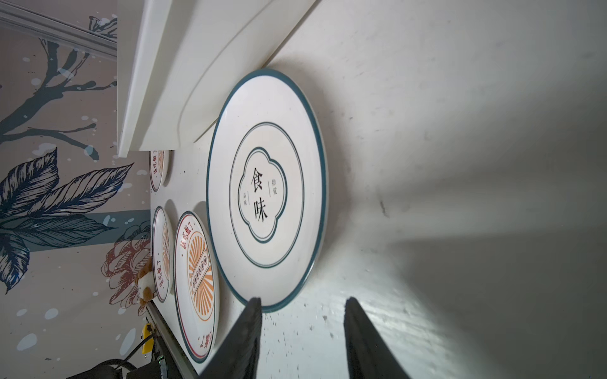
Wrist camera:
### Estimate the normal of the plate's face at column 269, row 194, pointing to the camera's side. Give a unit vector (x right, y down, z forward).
(-0.73, 0.00, -0.68)

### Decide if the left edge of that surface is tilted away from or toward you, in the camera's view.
away

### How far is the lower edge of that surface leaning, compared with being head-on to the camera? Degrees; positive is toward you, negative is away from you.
-1

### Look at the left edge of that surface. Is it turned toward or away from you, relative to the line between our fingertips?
away

